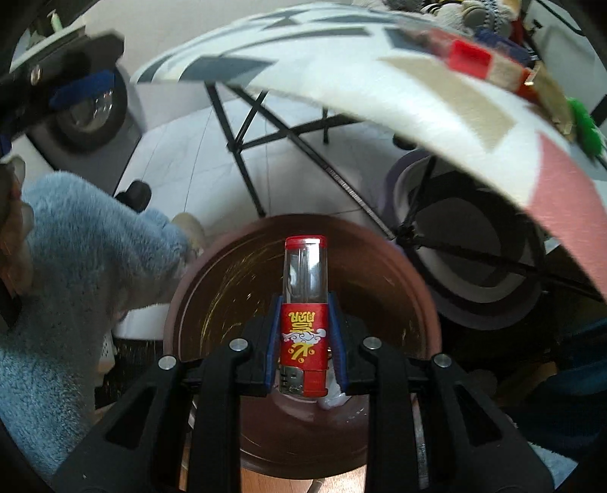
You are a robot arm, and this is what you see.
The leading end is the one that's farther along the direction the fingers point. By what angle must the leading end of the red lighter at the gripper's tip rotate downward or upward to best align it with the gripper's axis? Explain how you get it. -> Ends: upper x=305, y=235; lower x=303, y=397
Axis, lower to upper (right, down, forward): [0.02, -0.93, 0.36]
Fingers: [0.00, -0.27, 0.96]
Result: turn it 53° down
